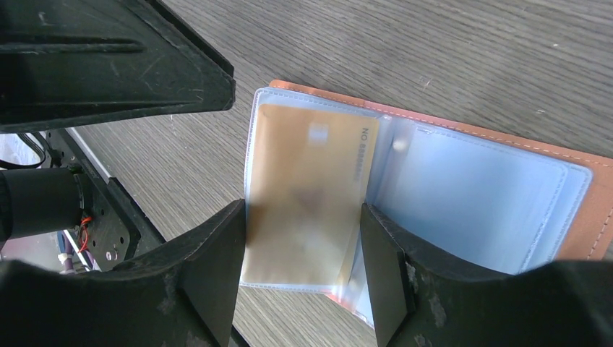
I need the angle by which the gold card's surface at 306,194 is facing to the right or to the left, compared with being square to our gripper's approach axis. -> right by 5°
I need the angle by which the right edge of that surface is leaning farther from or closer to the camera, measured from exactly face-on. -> farther by 4°
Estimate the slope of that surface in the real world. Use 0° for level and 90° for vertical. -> 38°
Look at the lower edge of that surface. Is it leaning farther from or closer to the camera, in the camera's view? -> farther
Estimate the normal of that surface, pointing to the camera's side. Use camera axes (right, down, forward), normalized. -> (0.06, 0.19, -0.98)
